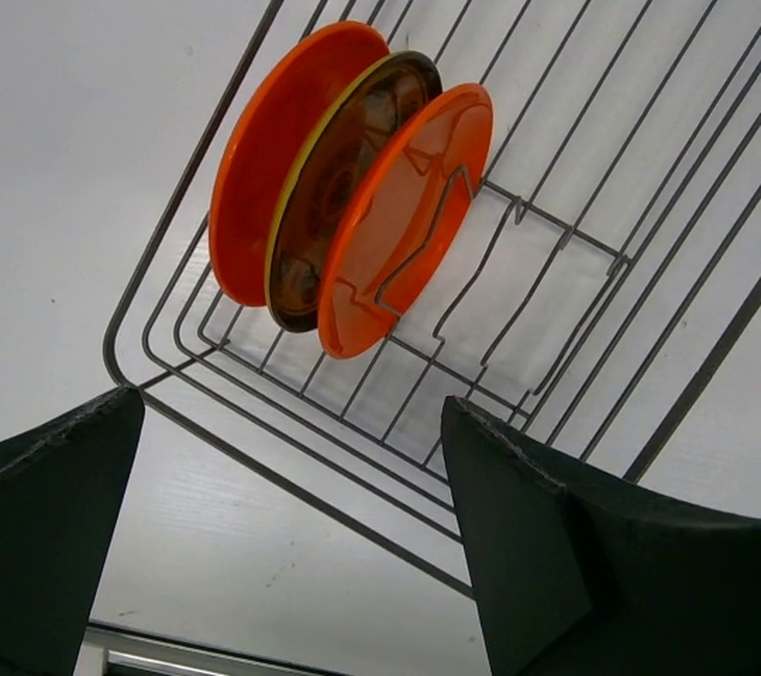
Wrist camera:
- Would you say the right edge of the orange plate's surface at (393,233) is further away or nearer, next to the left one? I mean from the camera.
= further away
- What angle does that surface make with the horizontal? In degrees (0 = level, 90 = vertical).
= 70°
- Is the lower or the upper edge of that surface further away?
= lower
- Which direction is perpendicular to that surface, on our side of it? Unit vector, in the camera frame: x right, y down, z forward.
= x=0.83, y=0.48, z=-0.29
